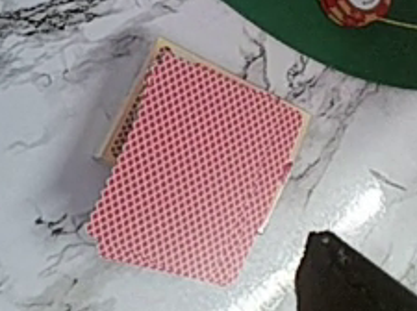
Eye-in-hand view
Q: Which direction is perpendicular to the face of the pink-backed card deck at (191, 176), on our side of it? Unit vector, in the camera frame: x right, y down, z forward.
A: x=0.32, y=0.02, z=-0.95
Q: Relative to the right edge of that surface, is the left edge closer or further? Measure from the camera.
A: closer
